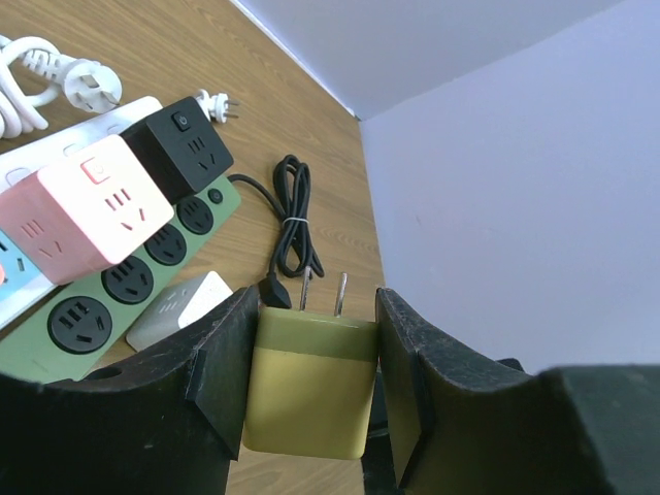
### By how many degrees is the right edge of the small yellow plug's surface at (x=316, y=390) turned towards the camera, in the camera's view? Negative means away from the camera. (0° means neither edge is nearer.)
-2

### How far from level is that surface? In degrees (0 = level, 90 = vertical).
58°

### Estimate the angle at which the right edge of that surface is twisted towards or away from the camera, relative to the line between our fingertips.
Away by 4°

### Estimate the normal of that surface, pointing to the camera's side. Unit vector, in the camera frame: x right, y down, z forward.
x=0.06, y=-0.07, z=-1.00

